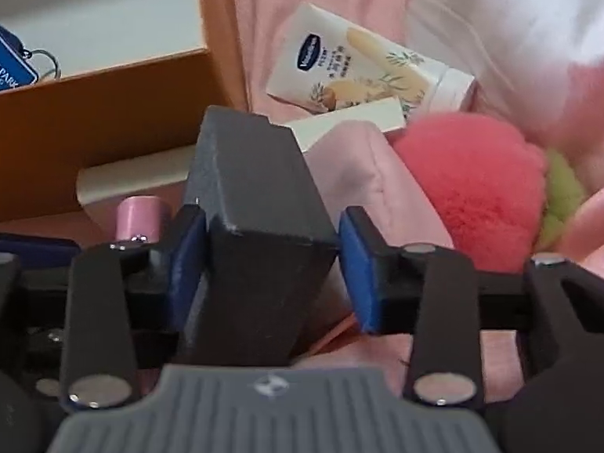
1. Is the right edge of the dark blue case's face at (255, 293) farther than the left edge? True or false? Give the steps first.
Normal (right, down, forward): (0.20, 0.58, -0.79)
Result: True
